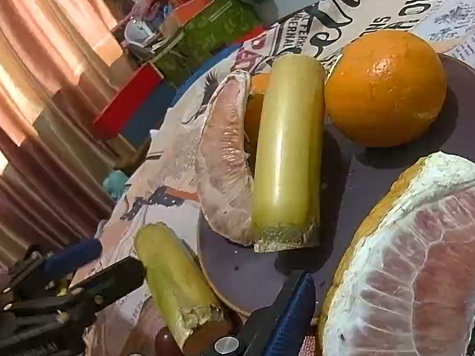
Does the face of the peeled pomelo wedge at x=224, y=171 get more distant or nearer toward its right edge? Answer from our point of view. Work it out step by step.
Normal (right, down, forward): x=-0.46, y=-0.07, z=-0.88
Result: Nearer
